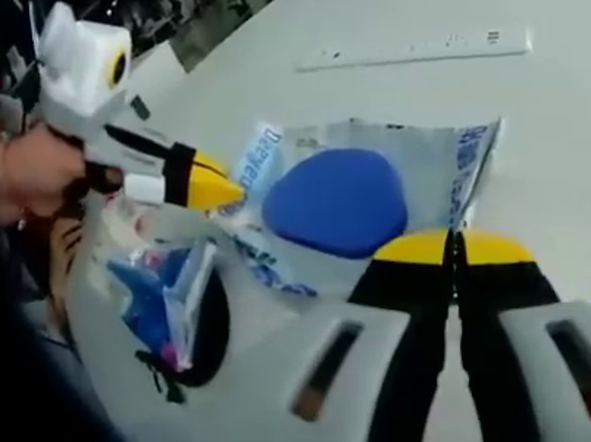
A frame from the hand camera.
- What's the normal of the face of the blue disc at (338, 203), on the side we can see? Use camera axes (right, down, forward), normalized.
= (-0.63, -0.45, -0.63)
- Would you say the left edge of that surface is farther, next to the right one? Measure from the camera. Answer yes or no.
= yes
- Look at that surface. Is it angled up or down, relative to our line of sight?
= up
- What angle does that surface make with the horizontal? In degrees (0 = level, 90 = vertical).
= 6°
